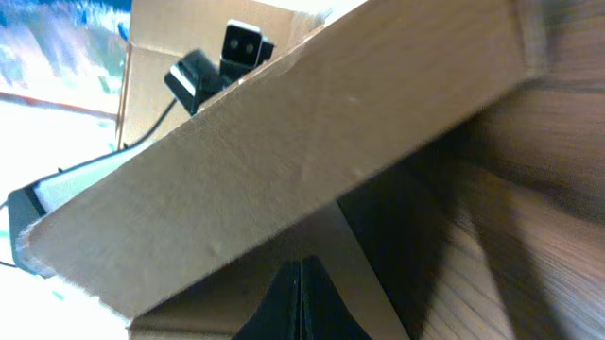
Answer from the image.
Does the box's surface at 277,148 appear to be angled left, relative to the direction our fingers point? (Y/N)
N

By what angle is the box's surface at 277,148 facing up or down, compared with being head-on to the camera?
21° down

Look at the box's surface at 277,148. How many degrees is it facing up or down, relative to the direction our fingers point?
0°

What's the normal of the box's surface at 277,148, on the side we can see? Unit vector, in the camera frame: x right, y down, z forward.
[0.17, 0.42, -0.89]

